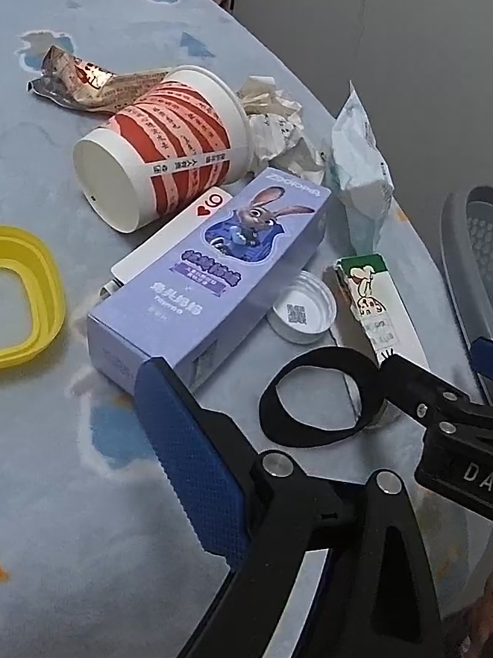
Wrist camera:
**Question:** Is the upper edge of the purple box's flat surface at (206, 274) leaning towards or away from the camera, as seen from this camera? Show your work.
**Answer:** Normal (right, down, forward): [0.17, -0.67, -0.73]
Result: away from the camera

